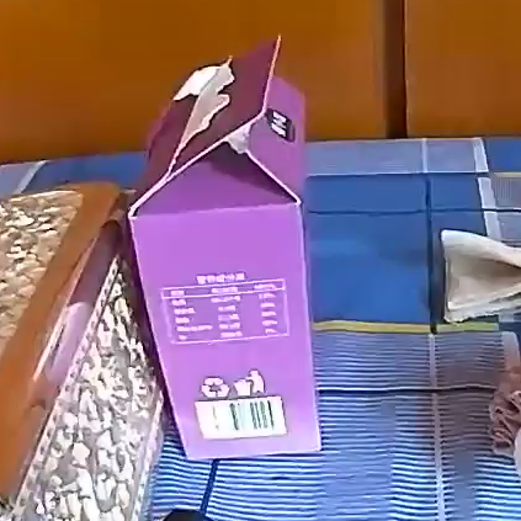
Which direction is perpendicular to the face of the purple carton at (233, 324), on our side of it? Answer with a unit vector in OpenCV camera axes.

(-0.02, 0.53, -0.85)

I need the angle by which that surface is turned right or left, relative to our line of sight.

Left by 3°.

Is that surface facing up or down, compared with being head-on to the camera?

Down.

